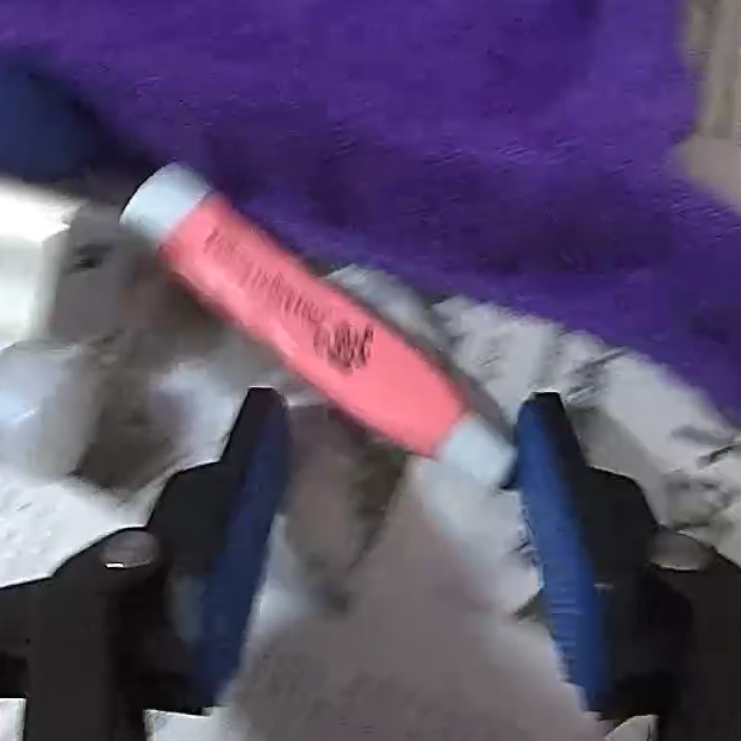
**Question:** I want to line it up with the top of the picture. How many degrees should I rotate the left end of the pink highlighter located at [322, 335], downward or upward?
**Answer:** Turn it downward by 38°

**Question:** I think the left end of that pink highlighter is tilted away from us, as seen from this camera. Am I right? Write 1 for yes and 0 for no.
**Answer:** 1

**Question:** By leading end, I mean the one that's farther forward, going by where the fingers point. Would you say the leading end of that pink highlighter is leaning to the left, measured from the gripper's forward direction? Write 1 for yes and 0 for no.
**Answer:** 1

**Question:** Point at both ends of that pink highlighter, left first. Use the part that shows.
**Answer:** [140, 186] and [510, 475]

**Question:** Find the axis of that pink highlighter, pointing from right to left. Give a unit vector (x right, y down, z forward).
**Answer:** (-0.78, -0.60, 0.16)

